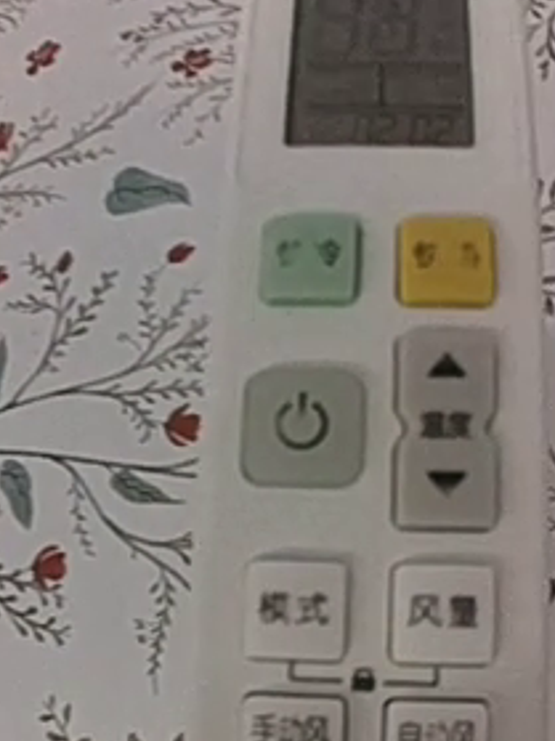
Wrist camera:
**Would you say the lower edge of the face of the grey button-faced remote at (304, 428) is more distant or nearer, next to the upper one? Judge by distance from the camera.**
Nearer

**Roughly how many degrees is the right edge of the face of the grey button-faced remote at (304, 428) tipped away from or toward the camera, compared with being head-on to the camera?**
5 deg toward

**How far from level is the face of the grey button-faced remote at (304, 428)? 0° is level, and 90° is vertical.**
16 deg

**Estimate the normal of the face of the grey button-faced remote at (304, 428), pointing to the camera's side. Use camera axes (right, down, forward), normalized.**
x=-0.11, y=-0.32, z=-0.94

